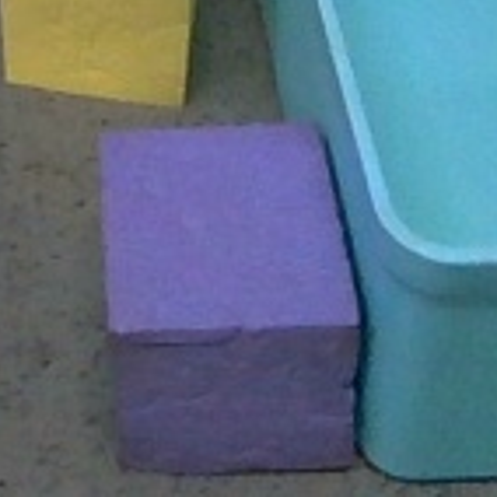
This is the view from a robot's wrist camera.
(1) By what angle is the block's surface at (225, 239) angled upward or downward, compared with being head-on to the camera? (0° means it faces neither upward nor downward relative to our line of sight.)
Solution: Up by 36 degrees.
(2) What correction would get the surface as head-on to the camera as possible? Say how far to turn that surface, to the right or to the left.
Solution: Turn it left by 6 degrees.
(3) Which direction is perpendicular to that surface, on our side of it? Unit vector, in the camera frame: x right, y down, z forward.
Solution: x=0.10, y=-0.58, z=-0.81
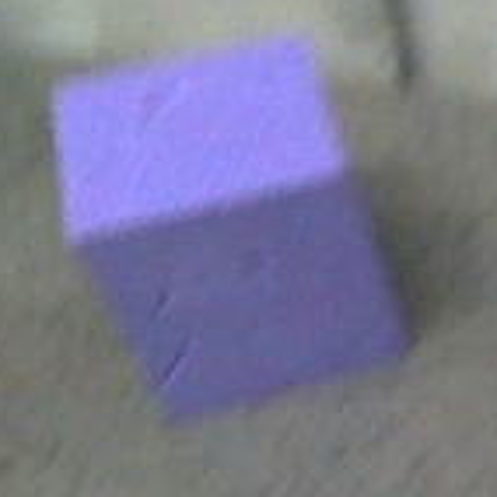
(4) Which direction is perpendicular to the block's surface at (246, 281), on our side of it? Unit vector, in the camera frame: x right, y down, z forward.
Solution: x=0.14, y=0.62, z=-0.77
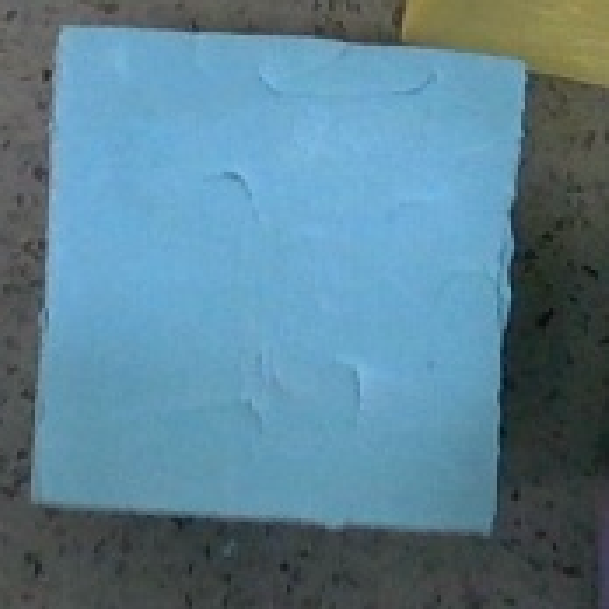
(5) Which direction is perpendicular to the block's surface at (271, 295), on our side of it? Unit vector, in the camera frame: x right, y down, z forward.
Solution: x=0.10, y=-0.03, z=-0.99
